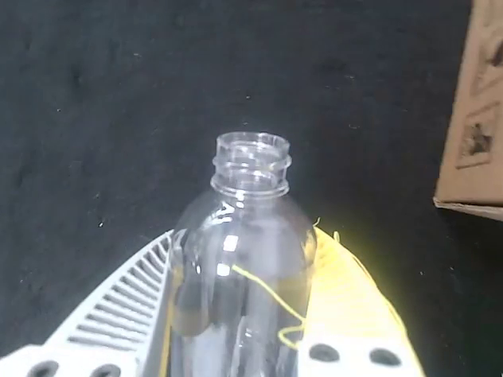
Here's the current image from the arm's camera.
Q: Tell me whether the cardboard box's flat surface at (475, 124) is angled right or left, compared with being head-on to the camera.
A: Left.
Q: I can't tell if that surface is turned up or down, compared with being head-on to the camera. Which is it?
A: Up.
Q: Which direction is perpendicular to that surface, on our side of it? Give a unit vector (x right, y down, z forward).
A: x=-0.98, y=-0.20, z=0.08
